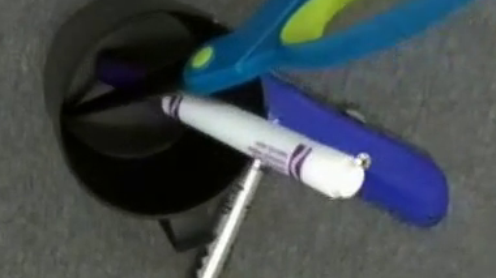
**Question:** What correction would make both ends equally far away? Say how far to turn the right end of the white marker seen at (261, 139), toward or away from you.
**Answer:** turn it 38 degrees away from me

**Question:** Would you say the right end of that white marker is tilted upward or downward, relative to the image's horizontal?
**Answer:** down

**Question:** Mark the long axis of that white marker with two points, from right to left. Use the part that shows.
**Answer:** (362, 185) and (164, 95)

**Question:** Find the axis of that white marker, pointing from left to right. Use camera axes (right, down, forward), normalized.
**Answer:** [0.71, 0.34, -0.62]

